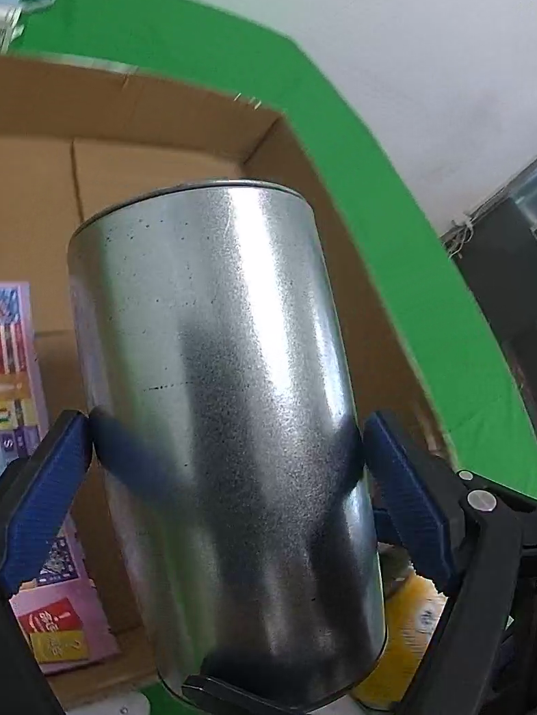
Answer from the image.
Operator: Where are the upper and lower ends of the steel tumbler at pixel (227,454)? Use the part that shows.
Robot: (180,186) and (281,712)
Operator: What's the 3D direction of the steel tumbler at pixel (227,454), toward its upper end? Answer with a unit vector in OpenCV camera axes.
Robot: x=-0.19, y=-0.98, z=0.07
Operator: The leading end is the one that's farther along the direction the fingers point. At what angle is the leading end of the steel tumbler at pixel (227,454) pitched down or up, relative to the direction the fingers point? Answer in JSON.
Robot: {"direction": "up", "degrees": 61}
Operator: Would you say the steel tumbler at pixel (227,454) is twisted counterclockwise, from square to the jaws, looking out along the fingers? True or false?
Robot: True.
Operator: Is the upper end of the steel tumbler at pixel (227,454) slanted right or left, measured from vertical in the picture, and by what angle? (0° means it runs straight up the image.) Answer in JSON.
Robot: {"direction": "left", "degrees": 11}
